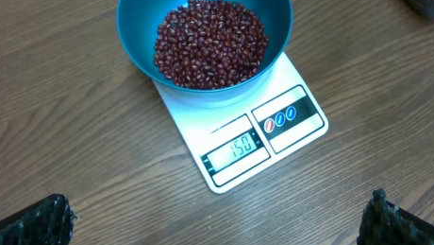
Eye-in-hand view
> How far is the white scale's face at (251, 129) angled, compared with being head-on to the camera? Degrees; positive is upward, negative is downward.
8
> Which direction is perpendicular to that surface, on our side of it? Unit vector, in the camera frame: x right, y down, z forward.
(0.03, -0.16, -0.99)
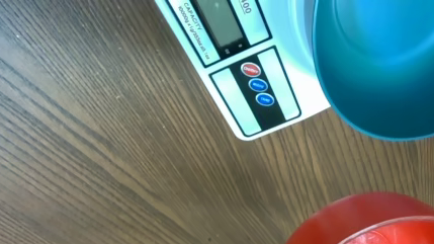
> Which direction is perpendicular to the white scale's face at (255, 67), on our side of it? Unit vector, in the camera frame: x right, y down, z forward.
(0.00, 0.55, -0.83)
